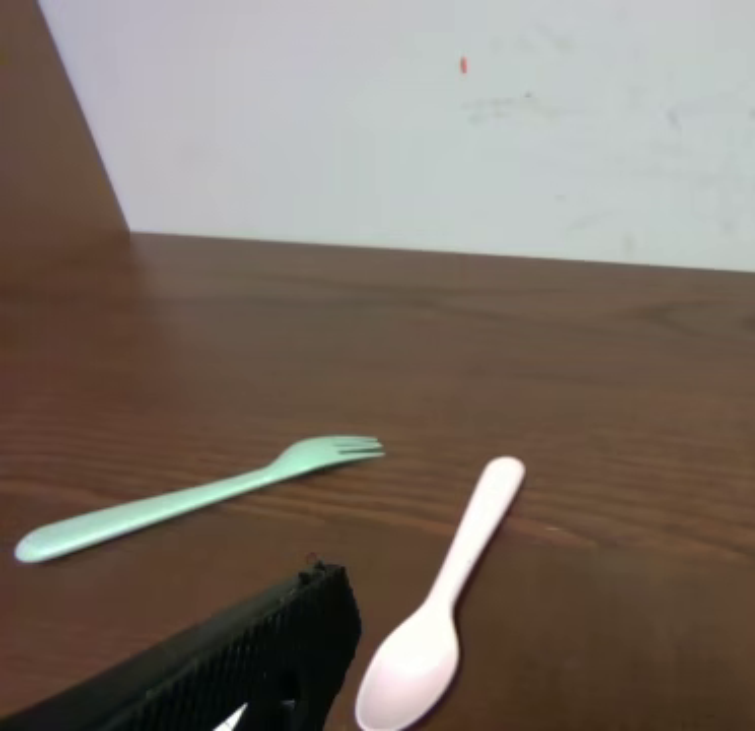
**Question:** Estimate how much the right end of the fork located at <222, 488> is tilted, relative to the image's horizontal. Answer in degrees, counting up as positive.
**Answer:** 18

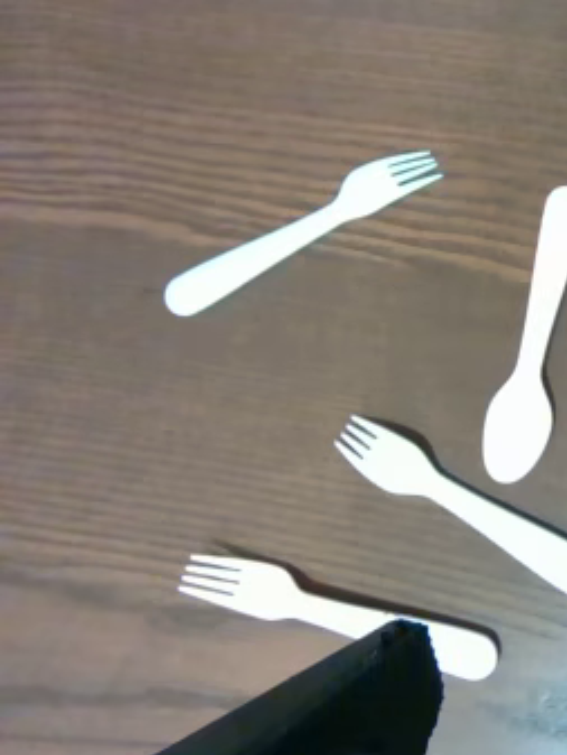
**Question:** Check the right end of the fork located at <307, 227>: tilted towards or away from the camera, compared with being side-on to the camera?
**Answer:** Towards.

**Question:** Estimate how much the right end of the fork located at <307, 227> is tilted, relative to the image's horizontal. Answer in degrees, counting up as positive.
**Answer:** 30

